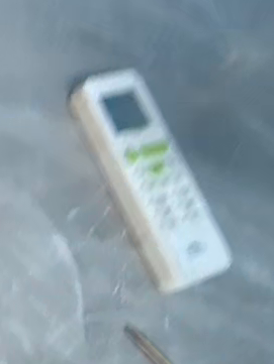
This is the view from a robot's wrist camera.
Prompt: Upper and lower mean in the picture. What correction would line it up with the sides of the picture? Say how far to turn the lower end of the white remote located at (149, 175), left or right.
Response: turn it 25 deg left

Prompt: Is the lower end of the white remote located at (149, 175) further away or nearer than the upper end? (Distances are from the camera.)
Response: nearer

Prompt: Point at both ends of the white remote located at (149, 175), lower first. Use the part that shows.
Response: (199, 282) and (100, 71)

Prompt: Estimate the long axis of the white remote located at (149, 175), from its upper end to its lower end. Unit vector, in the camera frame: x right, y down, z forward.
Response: x=0.40, y=0.90, z=-0.18

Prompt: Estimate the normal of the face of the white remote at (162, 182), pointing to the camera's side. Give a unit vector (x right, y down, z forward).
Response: x=0.67, y=-0.42, z=-0.61

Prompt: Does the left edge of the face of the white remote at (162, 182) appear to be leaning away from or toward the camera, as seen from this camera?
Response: toward the camera

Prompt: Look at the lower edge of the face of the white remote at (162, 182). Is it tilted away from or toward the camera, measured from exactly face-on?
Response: toward the camera

